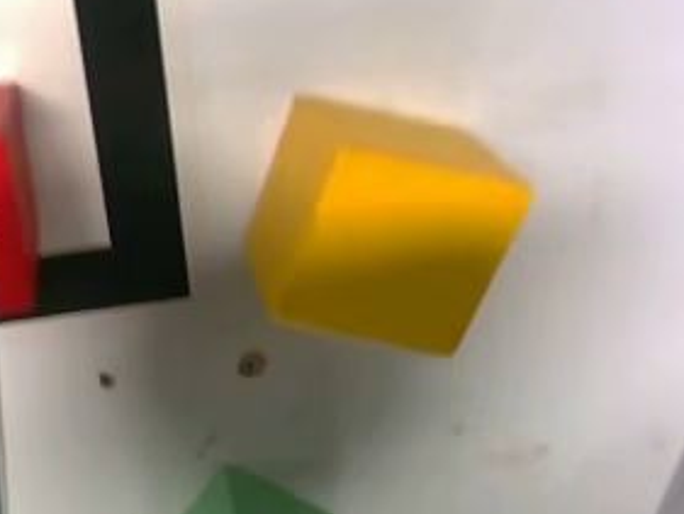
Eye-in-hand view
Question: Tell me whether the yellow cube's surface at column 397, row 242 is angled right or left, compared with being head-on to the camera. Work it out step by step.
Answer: Normal (right, down, forward): [0.23, 0.42, -0.88]
Result: Right.

